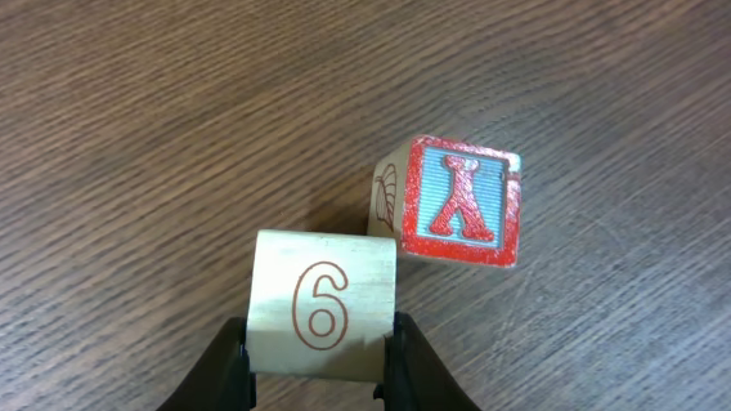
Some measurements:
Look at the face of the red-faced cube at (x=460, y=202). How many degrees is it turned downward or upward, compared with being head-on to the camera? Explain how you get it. Normal (right, down, forward): x=0.24, y=-0.11, z=-0.96
Result: up by 8°
